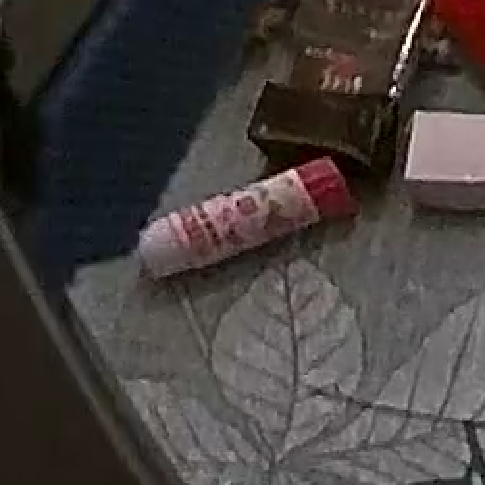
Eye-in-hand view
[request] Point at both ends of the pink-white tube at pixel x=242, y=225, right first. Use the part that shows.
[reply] x=350, y=182 and x=133, y=263
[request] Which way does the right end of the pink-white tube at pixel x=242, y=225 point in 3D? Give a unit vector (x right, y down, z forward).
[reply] (0.91, -0.42, 0.01)
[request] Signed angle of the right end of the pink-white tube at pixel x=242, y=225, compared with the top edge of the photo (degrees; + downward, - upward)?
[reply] -20
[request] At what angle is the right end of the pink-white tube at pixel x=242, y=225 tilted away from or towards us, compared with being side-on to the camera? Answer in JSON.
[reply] {"direction": "away", "degrees": 1}
